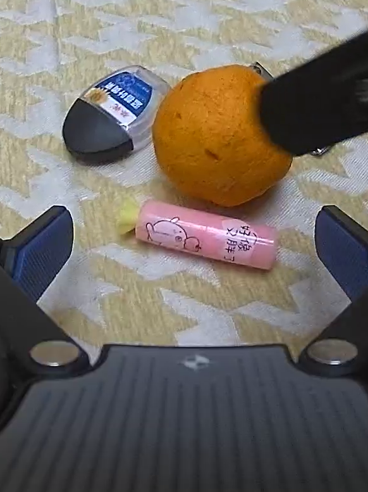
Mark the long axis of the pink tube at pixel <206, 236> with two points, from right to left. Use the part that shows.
<278, 253> and <136, 218>
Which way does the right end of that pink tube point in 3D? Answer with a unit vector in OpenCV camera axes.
x=0.96, y=0.25, z=-0.14
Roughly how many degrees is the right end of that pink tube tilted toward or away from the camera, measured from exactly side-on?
6 degrees toward.
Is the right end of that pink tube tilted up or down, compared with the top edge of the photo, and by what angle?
14 degrees down.
